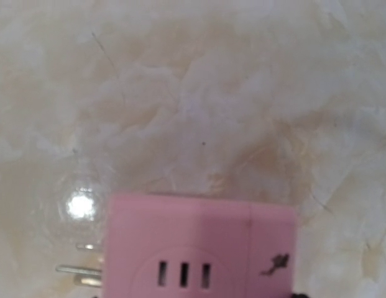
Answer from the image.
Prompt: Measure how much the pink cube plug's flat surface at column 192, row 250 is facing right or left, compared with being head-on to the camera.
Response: 5° right

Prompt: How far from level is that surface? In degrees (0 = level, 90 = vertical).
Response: 4°

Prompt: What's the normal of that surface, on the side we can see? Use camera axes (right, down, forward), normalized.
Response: x=0.08, y=-0.23, z=-0.97

